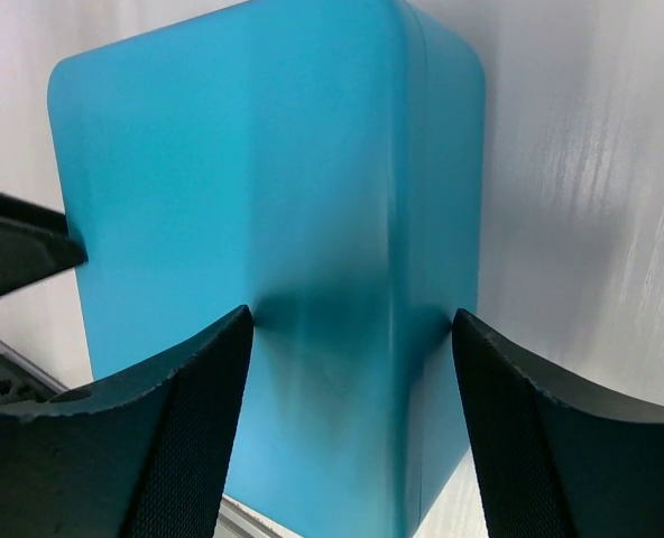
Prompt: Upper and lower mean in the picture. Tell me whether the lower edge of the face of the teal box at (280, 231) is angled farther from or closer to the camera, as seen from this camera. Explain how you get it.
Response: Normal (right, down, forward): x=-0.59, y=0.18, z=-0.79
Result: Farther.

